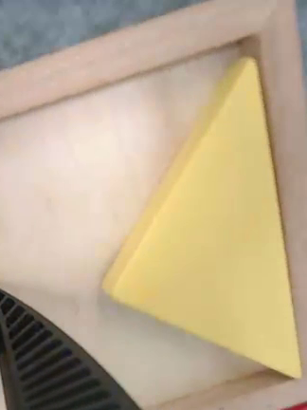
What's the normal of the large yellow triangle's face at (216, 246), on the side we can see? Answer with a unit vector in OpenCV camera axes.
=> x=0.35, y=0.21, z=-0.91
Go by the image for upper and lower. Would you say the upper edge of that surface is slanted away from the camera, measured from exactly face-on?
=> no
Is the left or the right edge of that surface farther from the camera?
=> right
